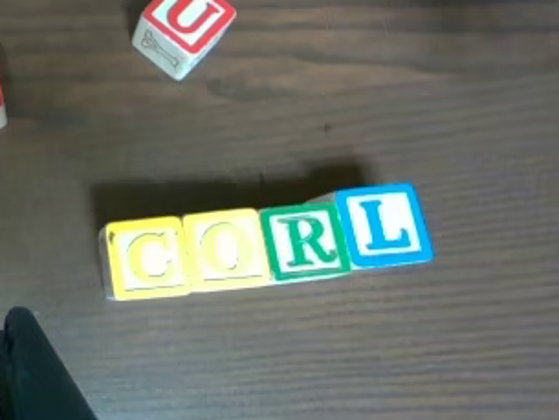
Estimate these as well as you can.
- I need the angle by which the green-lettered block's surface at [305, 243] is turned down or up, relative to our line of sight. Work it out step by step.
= Normal (right, down, forward): (0.34, -0.14, -0.93)
Result: Up by 6°
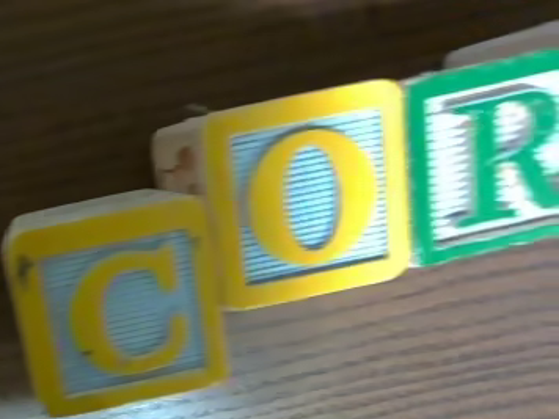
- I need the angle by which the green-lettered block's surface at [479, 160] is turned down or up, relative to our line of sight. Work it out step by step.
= Normal (right, down, forward): (0.42, 0.07, -0.90)
Result: Down by 1°
